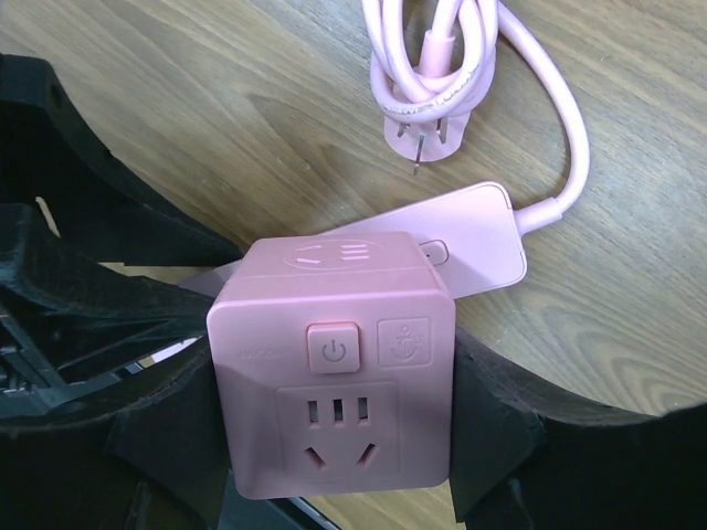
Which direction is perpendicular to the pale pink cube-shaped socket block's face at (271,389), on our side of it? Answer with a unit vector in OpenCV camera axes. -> [0.04, 0.25, -0.97]
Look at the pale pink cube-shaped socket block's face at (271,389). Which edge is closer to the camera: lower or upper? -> The upper edge
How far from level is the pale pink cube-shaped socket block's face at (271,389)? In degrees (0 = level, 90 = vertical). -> 19°
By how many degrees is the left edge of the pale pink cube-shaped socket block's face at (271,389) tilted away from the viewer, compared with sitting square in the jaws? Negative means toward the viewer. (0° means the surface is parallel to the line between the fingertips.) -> -3
